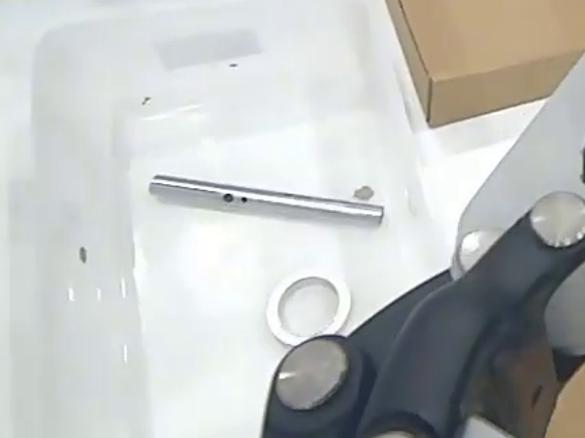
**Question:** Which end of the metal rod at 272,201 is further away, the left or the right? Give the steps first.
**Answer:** Ends: left 148,186; right 384,214
Axis, right to left (right, down, forward): x=-0.95, y=-0.18, z=0.26
Result: Left.

